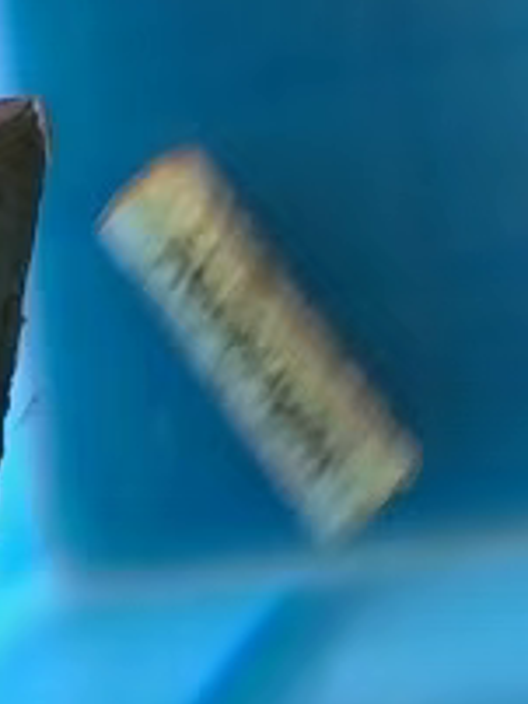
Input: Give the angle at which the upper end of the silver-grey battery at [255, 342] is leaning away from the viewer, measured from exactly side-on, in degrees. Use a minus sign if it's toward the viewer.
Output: 4
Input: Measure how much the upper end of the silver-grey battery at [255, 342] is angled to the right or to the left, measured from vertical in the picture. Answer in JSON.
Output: {"direction": "left", "degrees": 37}
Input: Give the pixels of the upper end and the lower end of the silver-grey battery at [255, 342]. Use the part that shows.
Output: [133, 179] and [381, 509]
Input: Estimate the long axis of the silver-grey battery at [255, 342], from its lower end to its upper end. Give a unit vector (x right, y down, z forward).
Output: [-0.61, -0.79, 0.07]
